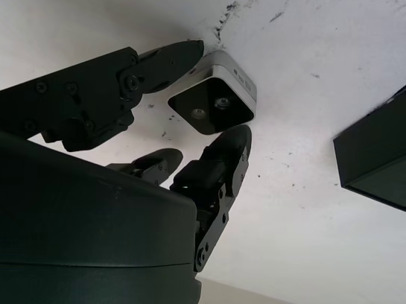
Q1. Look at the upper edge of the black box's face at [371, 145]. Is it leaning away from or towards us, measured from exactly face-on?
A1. away

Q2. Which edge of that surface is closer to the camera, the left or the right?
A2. right

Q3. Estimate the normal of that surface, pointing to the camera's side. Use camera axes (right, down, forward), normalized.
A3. x=-0.89, y=-0.35, z=-0.30

